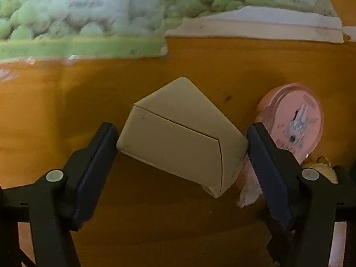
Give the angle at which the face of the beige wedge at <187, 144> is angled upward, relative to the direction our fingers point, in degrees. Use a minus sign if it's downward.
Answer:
30
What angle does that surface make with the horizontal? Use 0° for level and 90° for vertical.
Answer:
4°
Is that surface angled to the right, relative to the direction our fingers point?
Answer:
yep
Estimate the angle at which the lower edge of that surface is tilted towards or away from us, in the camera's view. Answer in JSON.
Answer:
{"direction": "away", "degrees": 5}
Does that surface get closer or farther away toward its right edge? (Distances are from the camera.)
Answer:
farther away
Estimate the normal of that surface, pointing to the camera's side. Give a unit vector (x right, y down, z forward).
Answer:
[0.15, 0.04, -0.99]
